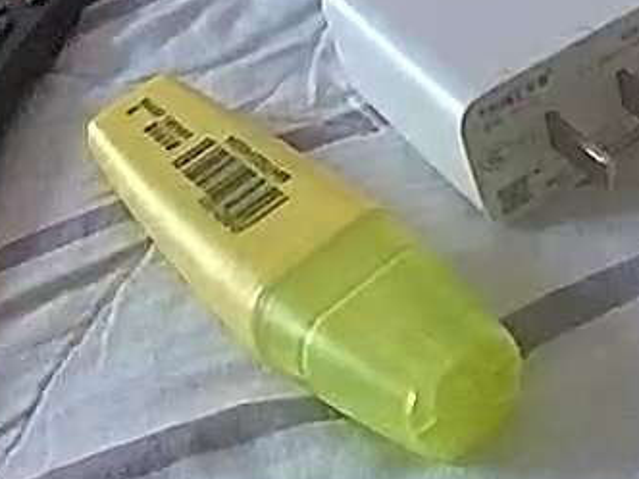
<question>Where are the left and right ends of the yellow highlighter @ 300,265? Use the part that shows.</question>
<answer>109,95 and 502,424</answer>
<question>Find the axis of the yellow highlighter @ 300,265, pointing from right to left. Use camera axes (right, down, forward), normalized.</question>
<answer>x=-0.51, y=-0.38, z=0.77</answer>
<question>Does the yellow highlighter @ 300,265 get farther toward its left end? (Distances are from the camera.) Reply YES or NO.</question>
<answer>YES</answer>
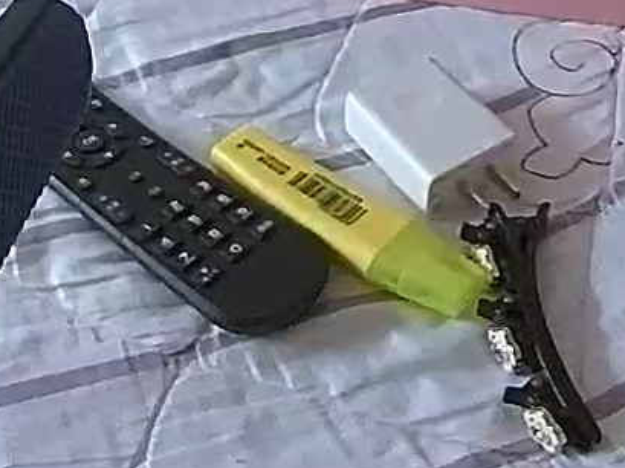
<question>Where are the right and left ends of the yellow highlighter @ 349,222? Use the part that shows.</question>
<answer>480,304 and 222,133</answer>
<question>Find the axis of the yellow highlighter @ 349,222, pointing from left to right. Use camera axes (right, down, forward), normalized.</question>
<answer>x=0.72, y=0.52, z=-0.46</answer>
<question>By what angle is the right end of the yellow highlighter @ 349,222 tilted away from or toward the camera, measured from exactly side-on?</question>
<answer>toward by 27°</answer>
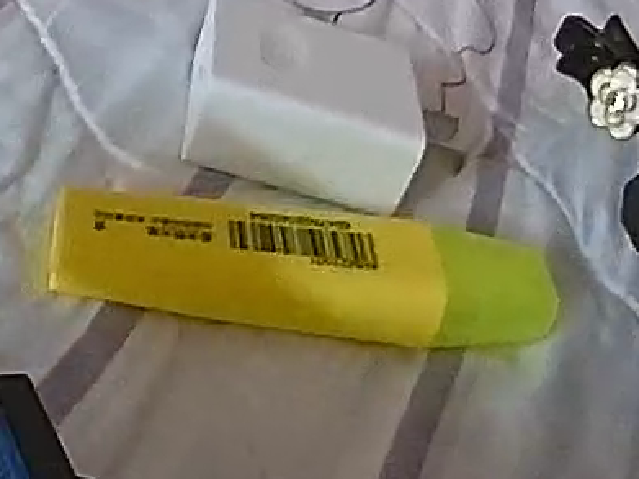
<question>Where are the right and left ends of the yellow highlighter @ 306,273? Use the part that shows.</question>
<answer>559,303 and 50,239</answer>
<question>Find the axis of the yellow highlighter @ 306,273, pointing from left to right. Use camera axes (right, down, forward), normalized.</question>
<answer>x=0.95, y=0.13, z=0.29</answer>
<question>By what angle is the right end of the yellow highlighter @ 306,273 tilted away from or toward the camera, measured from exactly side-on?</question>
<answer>away by 18°</answer>
